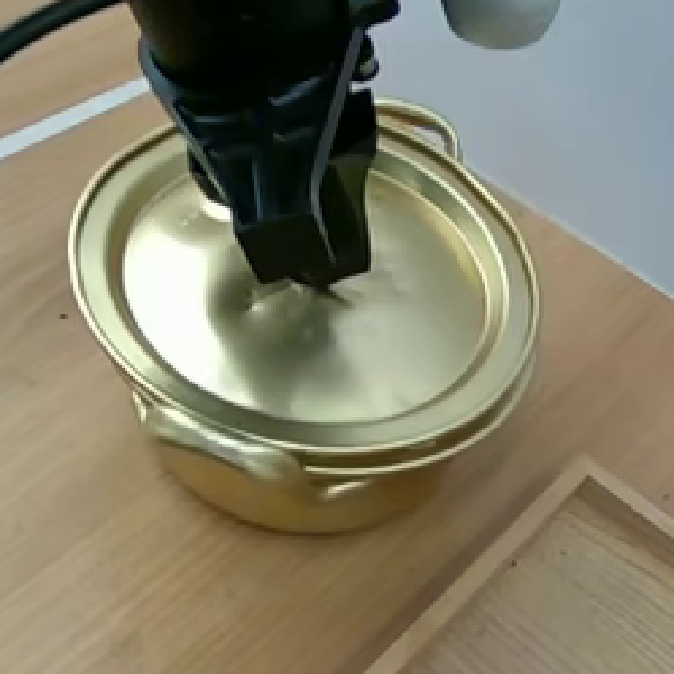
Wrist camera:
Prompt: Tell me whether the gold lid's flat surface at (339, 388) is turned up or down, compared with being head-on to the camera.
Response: up

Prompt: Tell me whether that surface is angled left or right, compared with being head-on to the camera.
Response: right

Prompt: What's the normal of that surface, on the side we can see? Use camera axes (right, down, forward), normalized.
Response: [0.16, -0.68, -0.71]

